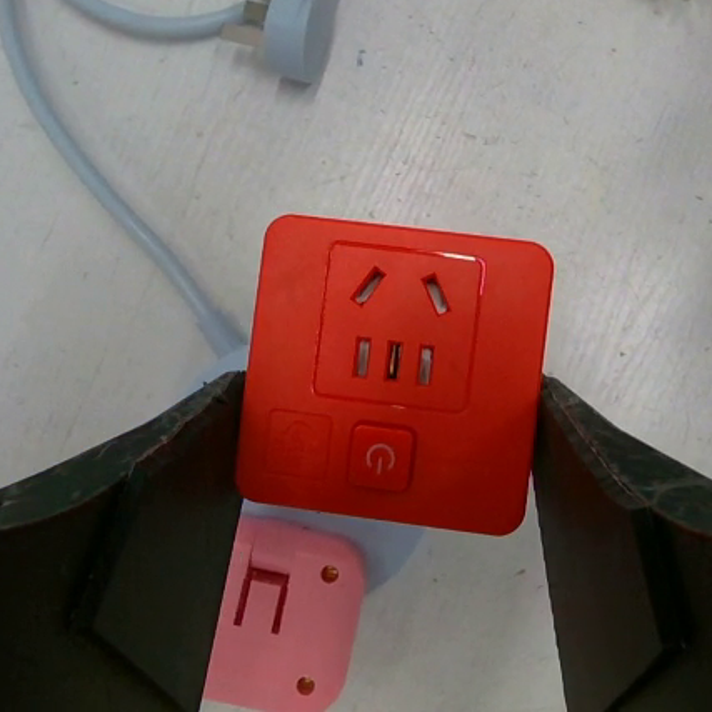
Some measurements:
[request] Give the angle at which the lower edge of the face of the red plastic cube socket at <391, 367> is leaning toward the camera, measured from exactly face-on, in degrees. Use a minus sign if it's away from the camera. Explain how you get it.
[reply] Normal (right, down, forward): x=-0.12, y=0.01, z=-0.99
Result: -1
